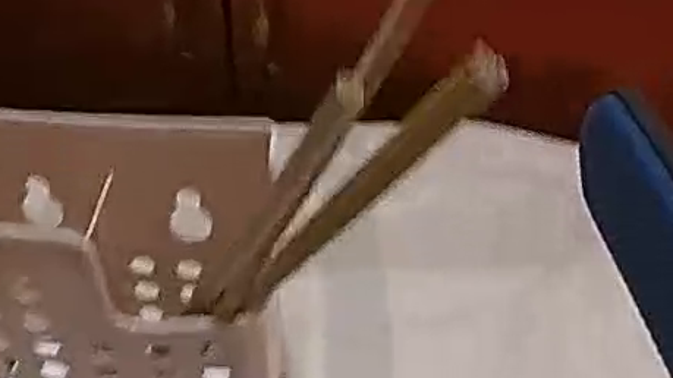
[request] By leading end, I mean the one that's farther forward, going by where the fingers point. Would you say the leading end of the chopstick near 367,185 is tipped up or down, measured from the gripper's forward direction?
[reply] Down
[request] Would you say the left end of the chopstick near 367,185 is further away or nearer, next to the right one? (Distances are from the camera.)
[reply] Further away
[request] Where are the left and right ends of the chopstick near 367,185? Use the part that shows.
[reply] 232,308 and 496,54
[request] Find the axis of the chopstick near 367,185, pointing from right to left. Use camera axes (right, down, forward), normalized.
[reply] (-0.48, 0.48, 0.73)
